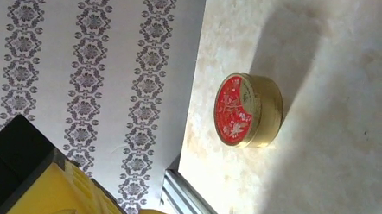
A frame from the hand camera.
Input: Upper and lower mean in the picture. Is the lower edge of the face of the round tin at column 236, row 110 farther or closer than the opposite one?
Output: Closer
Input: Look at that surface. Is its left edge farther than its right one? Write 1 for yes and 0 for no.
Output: 1
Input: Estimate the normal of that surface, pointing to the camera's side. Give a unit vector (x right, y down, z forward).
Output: x=-0.90, y=-0.09, z=-0.43
